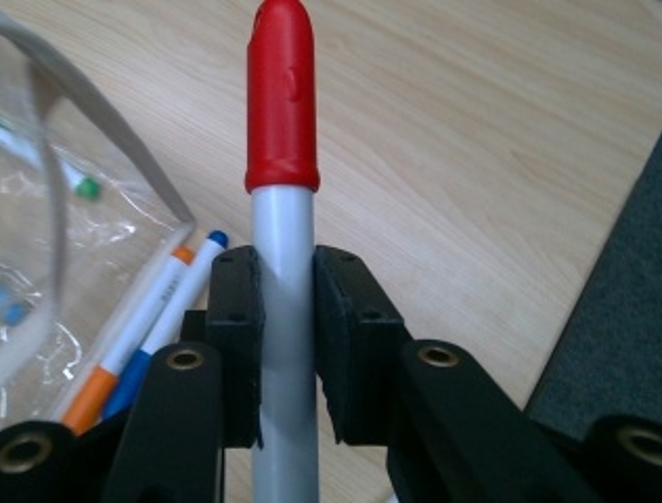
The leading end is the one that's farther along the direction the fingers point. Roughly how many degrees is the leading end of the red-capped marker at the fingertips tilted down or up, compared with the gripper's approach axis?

up by 63 degrees

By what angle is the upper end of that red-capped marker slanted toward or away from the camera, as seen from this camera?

away by 12 degrees

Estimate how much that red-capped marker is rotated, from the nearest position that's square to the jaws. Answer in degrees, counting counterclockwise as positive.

2

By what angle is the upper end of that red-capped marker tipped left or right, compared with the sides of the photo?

left by 2 degrees

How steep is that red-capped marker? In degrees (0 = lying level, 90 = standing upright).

9 degrees

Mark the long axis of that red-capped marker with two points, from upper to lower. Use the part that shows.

(275, 0) and (295, 502)

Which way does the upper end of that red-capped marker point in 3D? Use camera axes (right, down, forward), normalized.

x=-0.05, y=-0.99, z=0.15

